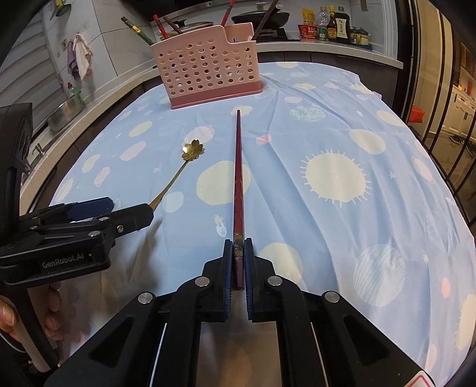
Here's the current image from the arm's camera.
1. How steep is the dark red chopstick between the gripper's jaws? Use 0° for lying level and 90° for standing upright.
1 degree
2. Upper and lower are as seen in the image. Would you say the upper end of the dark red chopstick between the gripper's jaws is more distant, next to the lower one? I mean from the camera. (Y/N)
Y
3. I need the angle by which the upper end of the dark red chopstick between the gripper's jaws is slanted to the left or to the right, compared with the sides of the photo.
0 degrees
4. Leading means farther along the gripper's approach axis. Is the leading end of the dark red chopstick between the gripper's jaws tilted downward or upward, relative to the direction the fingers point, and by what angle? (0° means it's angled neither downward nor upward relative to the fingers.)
Up by 36 degrees
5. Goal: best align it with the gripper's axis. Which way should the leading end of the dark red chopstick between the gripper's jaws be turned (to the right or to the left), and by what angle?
0 degrees
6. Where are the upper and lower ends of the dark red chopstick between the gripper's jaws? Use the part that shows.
(238, 109) and (238, 289)
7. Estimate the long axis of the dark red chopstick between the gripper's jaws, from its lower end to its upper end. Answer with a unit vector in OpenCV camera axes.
[0.00, -0.76, 0.65]
